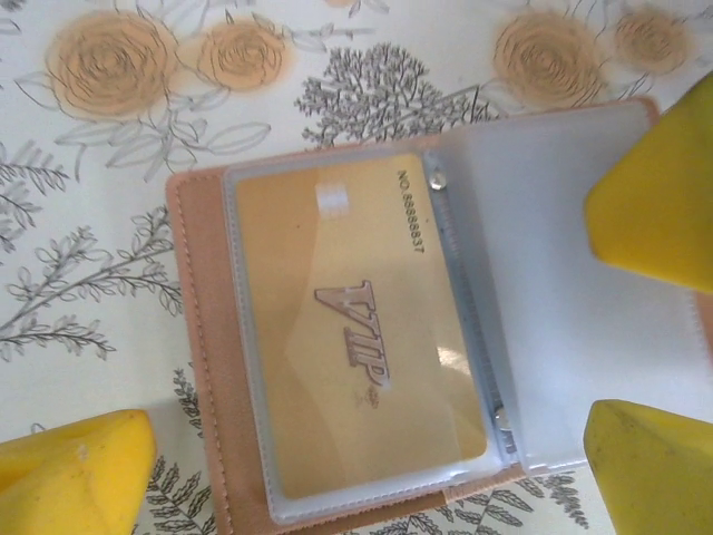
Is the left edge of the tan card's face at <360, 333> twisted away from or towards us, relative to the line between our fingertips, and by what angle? 5 deg towards
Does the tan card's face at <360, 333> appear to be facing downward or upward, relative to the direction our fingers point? up
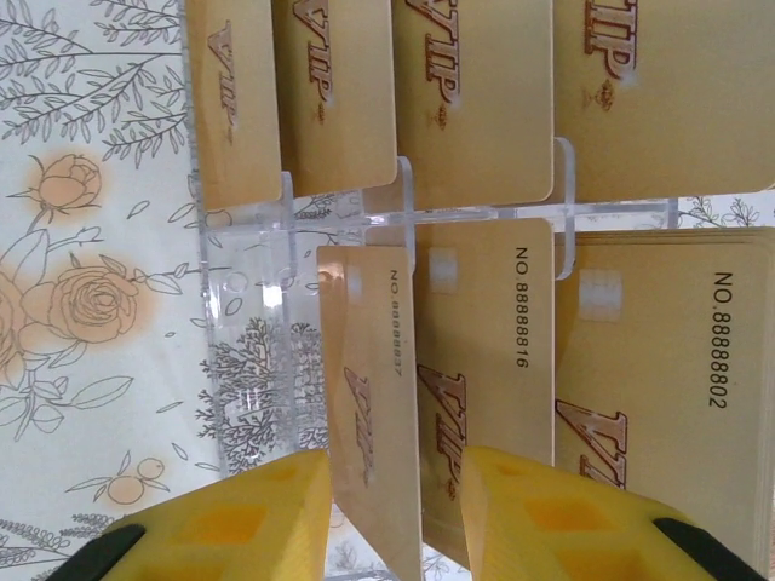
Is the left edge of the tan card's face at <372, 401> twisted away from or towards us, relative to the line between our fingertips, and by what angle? 56 deg away
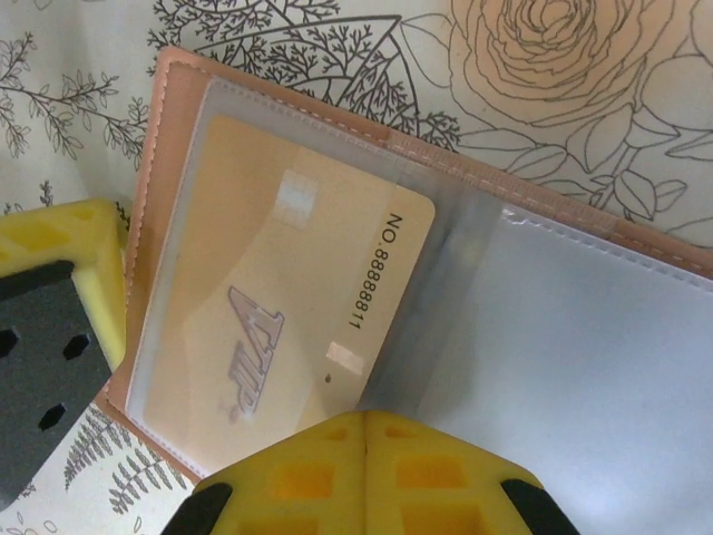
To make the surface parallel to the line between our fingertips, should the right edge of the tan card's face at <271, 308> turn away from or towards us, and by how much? turn it 23 deg away from us
